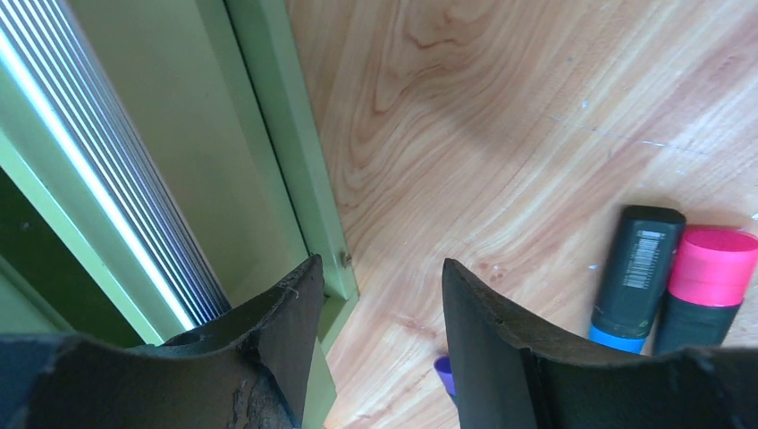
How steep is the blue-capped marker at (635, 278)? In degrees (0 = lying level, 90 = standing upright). 4°
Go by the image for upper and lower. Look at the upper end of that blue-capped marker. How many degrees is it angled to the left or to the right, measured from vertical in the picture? 16° right
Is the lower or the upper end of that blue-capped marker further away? Lower
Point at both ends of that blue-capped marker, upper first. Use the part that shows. (656, 206) and (614, 349)
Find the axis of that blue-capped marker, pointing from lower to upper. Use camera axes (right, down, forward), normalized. x=-0.14, y=-0.84, z=-0.52
